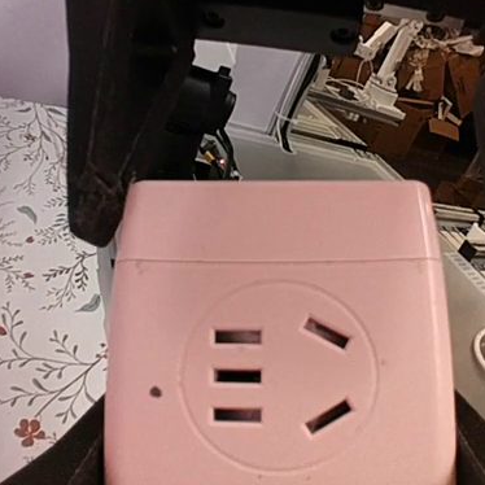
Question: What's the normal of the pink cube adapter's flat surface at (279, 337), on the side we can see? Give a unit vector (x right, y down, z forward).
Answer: [-0.08, -0.30, -0.95]

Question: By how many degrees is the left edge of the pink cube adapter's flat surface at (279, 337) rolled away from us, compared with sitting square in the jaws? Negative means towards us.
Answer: 0

